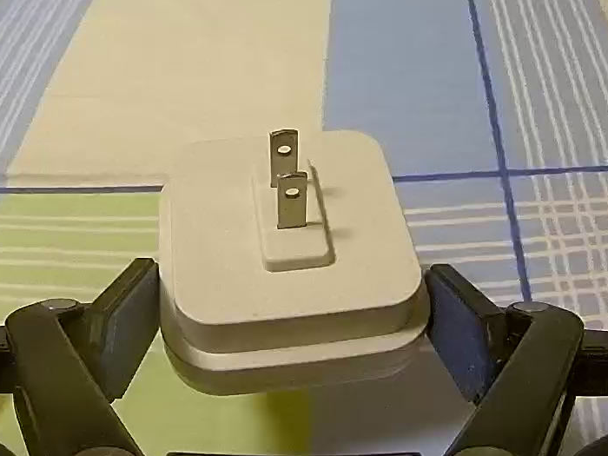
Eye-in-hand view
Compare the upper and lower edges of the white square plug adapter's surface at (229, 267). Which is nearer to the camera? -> The lower edge.
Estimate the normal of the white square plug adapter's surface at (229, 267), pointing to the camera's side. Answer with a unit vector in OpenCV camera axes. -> x=0.00, y=-0.63, z=-0.78
